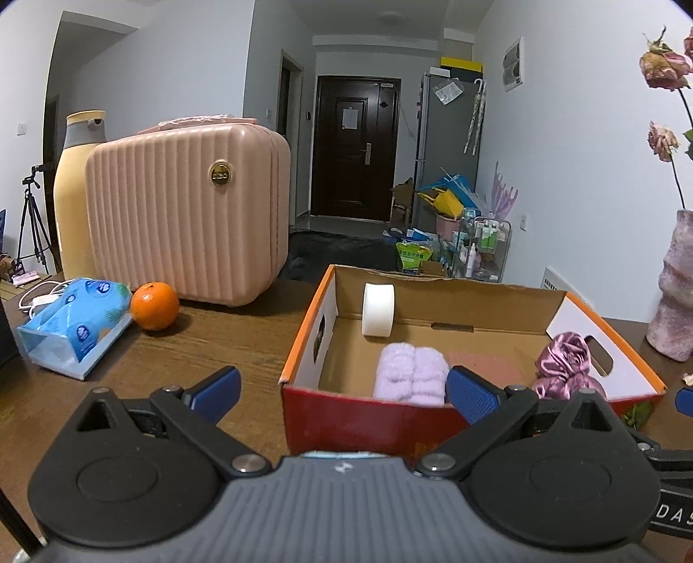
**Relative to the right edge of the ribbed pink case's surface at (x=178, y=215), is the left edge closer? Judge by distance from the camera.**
no

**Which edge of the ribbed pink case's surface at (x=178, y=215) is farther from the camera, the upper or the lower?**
lower

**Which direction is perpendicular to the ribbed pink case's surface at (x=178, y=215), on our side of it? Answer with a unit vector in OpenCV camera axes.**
x=-0.10, y=0.37, z=-0.92

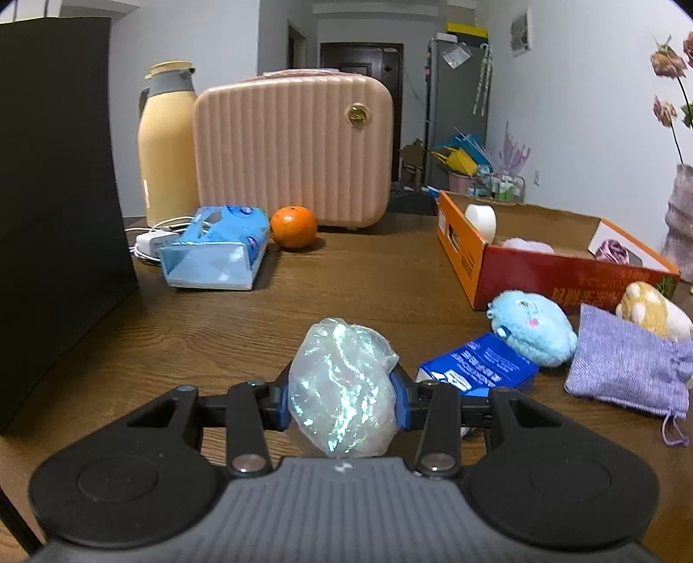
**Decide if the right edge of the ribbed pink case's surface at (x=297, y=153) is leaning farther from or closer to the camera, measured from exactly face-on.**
closer

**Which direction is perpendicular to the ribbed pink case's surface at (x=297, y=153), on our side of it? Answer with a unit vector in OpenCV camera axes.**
x=-0.09, y=0.47, z=-0.88

